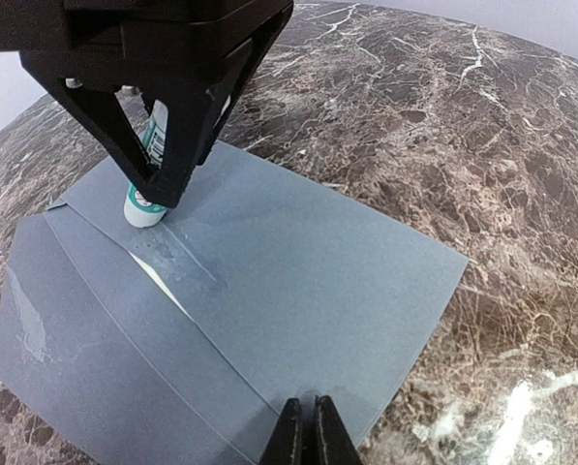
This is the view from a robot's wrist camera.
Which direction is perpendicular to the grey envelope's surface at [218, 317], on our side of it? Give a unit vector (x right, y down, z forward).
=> [-0.13, -0.61, -0.78]
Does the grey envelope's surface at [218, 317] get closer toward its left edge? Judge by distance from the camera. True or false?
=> False.
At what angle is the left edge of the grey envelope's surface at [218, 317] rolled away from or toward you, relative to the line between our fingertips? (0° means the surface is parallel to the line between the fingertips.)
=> 4° away from me.
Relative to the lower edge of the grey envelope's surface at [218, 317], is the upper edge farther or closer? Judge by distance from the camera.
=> Farther.
